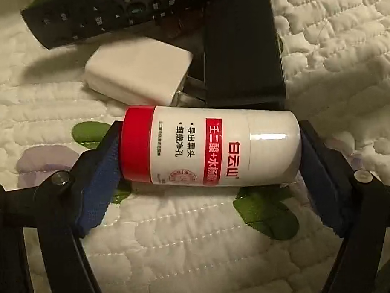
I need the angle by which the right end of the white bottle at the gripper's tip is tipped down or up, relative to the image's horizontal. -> Down by 2 degrees.
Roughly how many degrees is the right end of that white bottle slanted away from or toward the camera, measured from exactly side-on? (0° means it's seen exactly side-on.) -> Away by 5 degrees.
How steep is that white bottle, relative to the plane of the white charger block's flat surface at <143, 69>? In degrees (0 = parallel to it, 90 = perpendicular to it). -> 3 degrees.
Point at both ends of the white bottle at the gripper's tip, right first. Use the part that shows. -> <300, 147> and <119, 142>
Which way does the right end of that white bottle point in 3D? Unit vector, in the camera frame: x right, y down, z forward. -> x=1.00, y=0.04, z=0.02
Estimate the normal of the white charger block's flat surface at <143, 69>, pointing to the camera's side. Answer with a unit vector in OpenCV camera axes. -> x=0.08, y=-0.33, z=-0.94
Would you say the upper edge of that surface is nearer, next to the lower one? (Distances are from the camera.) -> No.
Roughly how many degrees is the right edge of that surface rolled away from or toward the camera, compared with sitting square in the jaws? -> Away by 7 degrees.
